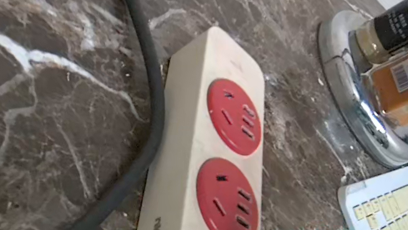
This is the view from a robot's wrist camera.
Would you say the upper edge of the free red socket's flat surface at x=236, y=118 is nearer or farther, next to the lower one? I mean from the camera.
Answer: Farther.
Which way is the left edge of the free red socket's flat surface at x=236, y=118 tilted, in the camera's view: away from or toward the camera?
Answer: Toward.
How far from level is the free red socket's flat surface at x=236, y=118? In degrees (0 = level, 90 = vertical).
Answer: 0 deg.
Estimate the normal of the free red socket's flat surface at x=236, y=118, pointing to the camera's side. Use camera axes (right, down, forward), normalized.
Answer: (0.72, -0.41, -0.56)
